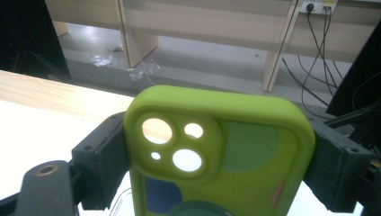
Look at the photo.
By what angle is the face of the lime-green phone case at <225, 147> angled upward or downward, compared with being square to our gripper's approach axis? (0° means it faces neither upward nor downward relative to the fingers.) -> down by 3 deg
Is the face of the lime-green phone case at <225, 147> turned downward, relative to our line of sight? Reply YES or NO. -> YES
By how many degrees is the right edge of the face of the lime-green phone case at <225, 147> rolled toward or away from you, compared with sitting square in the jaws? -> toward by 7 deg
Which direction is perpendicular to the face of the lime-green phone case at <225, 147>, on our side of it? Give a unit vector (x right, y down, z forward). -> (-0.12, 0.34, -0.93)
